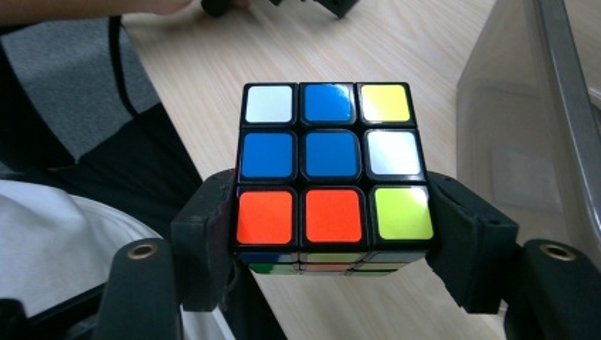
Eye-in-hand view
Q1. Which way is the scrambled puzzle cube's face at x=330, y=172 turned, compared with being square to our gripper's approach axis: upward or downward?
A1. up

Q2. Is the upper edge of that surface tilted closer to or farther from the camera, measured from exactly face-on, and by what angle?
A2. farther by 25°

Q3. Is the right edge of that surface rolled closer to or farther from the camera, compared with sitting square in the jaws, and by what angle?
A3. closer by 1°

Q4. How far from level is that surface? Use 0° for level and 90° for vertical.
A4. 2°

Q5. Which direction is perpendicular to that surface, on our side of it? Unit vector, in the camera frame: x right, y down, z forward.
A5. (0.00, -0.43, -0.90)

